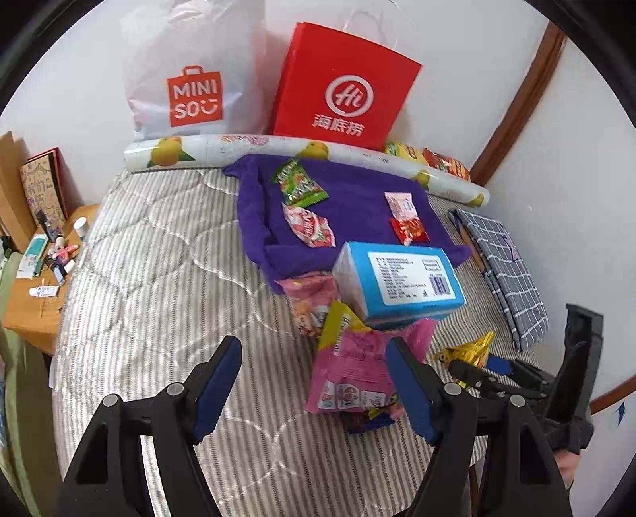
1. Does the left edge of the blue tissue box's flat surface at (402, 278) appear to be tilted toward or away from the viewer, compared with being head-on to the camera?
toward
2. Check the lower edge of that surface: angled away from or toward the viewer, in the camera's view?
toward
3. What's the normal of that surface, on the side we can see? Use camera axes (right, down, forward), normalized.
[0.28, -0.56, -0.78]
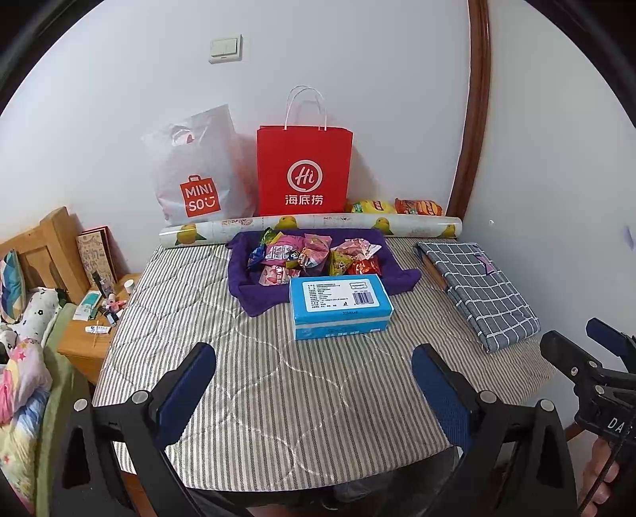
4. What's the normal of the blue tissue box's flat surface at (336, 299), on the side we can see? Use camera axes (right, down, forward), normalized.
[0.07, -0.79, -0.61]
